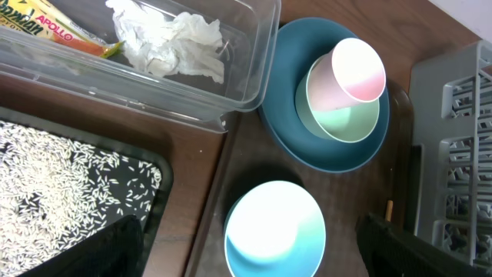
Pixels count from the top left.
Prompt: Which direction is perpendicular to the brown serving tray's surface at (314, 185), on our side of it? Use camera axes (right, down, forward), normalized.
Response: (0.36, -0.14, -0.92)

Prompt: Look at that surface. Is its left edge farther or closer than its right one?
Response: Closer.

